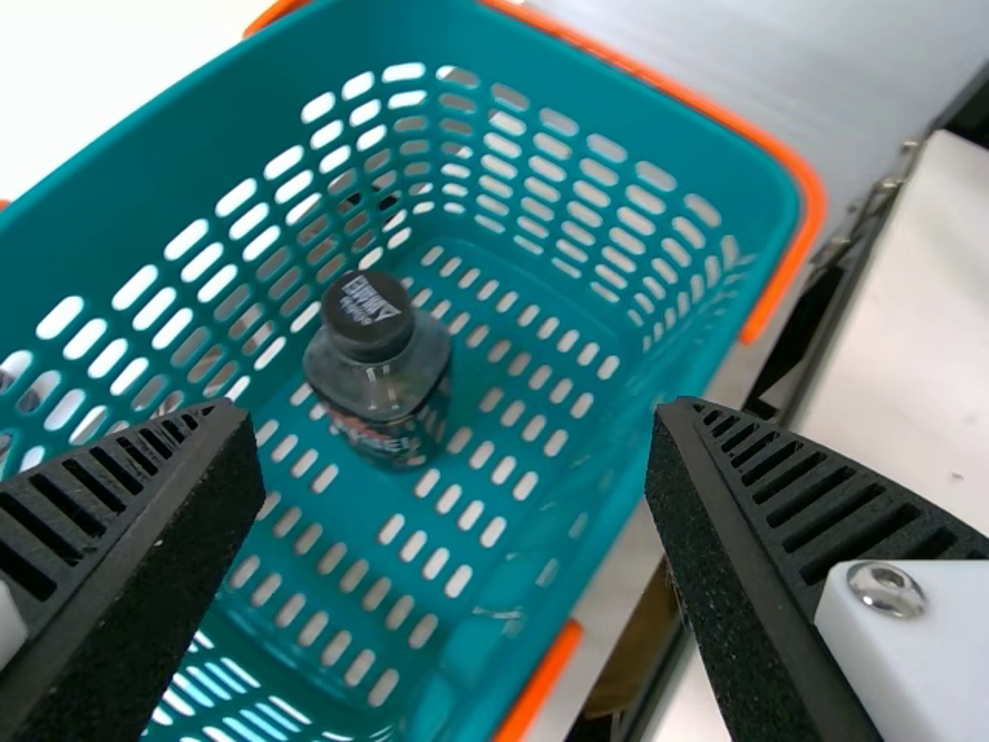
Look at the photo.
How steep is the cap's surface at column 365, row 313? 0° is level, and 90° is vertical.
1°
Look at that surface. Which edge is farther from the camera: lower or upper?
The upper edge
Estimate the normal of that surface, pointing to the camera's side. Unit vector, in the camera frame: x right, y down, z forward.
x=0.06, y=-0.42, z=-0.91
